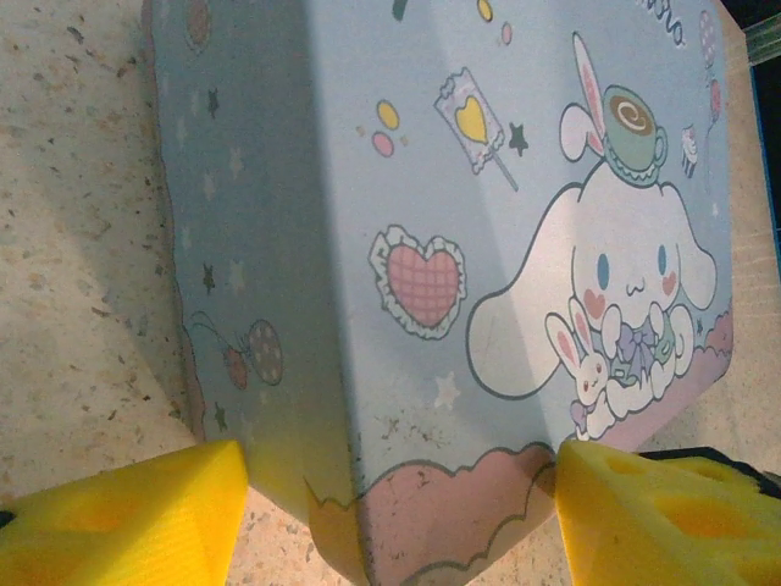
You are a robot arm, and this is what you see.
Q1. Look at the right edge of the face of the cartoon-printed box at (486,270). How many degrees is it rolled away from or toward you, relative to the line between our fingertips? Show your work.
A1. Normal (right, down, forward): x=0.63, y=-0.04, z=-0.78
Line between the fingertips: x=1.00, y=0.00, z=-0.02
Result: 40 deg away from me.

